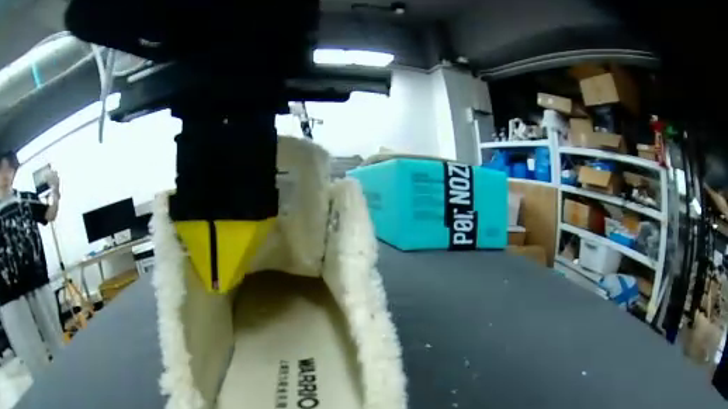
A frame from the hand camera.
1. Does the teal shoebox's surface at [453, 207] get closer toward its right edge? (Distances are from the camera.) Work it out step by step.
Normal (right, down, forward): x=0.28, y=0.07, z=-0.96
Result: no
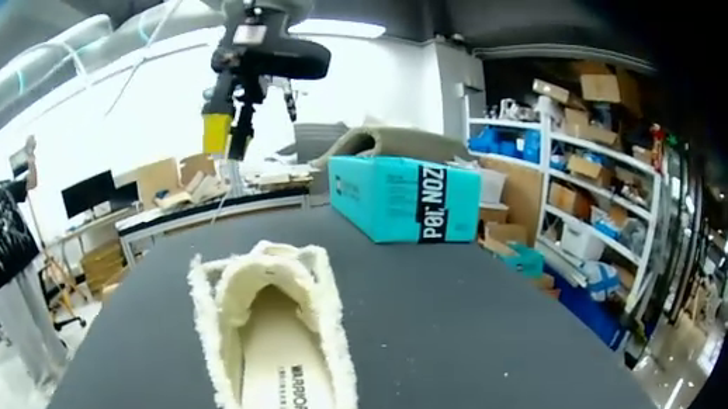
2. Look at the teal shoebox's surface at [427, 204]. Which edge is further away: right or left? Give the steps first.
Normal (right, down, forward): x=0.32, y=0.20, z=-0.93
Result: the right edge
